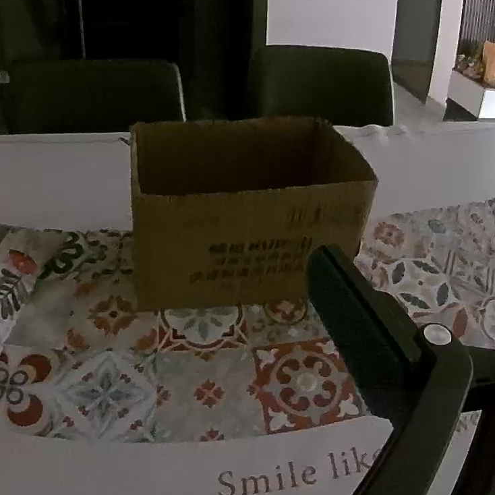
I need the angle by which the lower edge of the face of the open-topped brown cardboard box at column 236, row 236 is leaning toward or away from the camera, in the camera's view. 42 degrees away from the camera
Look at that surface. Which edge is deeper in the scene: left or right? the right edge
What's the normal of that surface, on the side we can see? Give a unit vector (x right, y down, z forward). (0.21, 0.68, -0.71)
